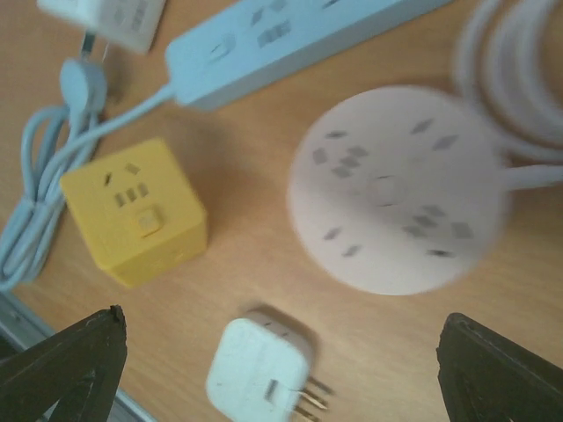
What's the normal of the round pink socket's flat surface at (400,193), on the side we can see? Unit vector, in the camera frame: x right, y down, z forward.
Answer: x=-0.39, y=0.01, z=-0.92
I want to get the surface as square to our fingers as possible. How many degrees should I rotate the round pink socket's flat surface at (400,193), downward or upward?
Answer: Turn it 26° downward
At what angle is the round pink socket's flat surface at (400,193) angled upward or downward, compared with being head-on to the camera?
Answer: 2° upward
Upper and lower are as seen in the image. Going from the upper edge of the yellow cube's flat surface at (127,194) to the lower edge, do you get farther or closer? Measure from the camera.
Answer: Closer
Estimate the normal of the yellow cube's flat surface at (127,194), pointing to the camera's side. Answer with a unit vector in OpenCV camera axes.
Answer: x=0.23, y=-0.38, z=-0.90
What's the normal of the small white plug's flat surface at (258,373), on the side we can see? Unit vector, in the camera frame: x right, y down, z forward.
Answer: x=-0.36, y=0.02, z=-0.93
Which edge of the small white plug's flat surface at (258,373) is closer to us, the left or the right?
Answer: The right edge
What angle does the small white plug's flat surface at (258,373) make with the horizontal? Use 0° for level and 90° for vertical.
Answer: 2°
